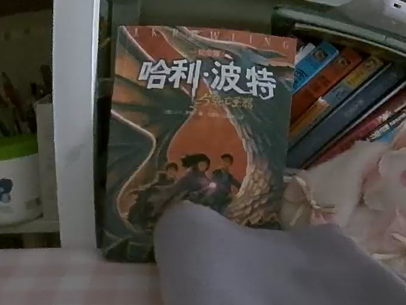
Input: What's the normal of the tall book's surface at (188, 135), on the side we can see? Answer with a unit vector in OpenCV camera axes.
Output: (-0.15, -0.08, -0.99)
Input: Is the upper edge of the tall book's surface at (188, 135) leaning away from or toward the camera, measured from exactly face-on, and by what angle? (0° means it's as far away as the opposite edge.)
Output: 7° away
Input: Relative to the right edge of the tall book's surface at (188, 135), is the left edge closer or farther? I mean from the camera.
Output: farther
